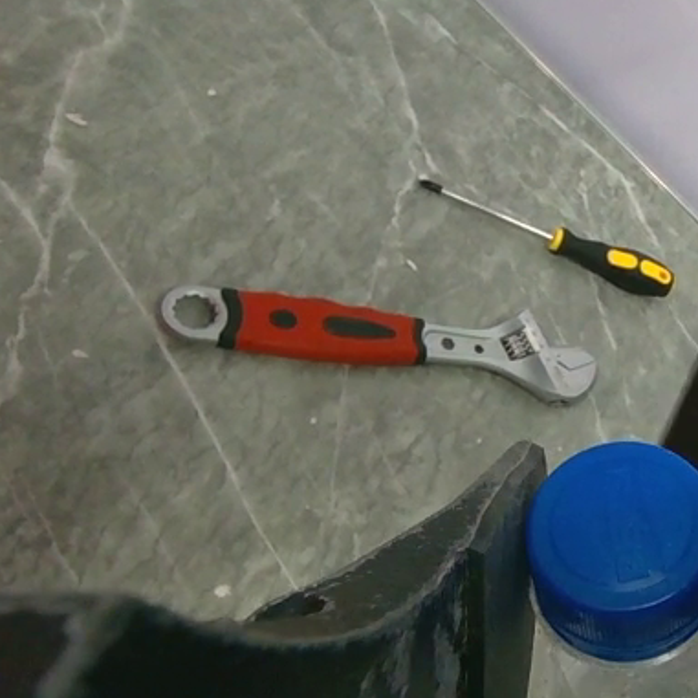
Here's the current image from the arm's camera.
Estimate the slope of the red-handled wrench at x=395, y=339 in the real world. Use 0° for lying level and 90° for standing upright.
1 degree
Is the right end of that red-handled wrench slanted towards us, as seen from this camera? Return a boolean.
false
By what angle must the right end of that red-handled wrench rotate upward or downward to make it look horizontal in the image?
turn it 7 degrees upward
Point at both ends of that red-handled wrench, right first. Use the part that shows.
x=596, y=363 and x=158, y=310
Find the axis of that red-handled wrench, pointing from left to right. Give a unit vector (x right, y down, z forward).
[0.95, 0.11, 0.30]
